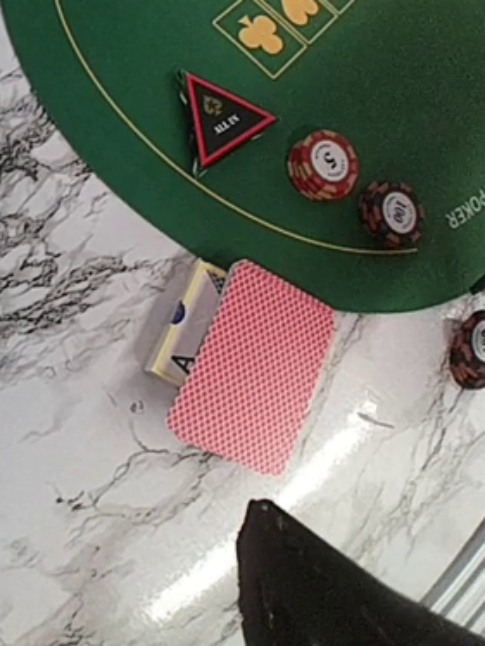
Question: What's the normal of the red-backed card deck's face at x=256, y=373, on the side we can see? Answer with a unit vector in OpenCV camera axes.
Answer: (0.35, -0.11, -0.93)

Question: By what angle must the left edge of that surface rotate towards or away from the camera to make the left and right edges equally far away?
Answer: turn it 22° away from the camera

